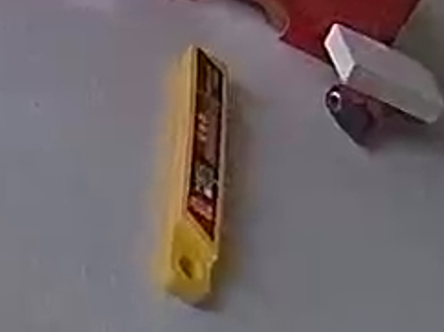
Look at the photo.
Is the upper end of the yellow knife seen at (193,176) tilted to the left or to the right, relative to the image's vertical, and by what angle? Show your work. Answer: Ends: upper (196,47); lower (183,305)
Result: 3° right
